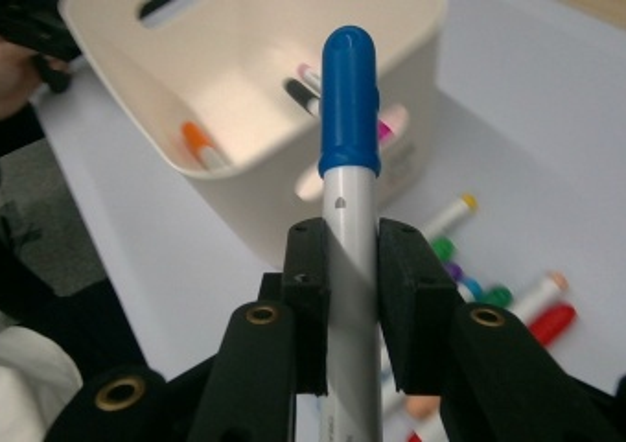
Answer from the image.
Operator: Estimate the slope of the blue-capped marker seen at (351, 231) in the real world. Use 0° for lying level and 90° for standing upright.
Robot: 10 deg
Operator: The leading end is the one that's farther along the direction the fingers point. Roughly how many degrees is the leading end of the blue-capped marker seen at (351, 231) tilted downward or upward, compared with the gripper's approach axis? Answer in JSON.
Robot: {"direction": "up", "degrees": 54}
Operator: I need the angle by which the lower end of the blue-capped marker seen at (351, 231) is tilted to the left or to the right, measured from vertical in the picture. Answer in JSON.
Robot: {"direction": "right", "degrees": 1}
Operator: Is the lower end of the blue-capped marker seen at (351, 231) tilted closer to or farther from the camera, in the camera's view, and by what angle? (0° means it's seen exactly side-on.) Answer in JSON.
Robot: {"direction": "closer", "degrees": 21}
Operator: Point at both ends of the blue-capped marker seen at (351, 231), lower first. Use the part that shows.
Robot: (353, 440) and (349, 26)
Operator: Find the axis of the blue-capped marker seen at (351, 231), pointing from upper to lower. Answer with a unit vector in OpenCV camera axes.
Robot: (-0.02, 0.95, -0.30)
